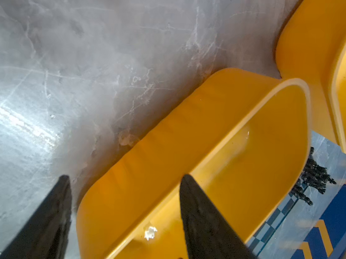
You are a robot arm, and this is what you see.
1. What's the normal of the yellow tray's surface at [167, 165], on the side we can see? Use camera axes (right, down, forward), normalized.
x=-0.43, y=-0.64, z=-0.64
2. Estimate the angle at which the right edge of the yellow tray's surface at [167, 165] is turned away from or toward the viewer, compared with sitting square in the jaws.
32 degrees toward
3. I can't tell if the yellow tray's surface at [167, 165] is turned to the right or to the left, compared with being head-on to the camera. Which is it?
left
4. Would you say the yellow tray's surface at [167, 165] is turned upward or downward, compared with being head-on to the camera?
up
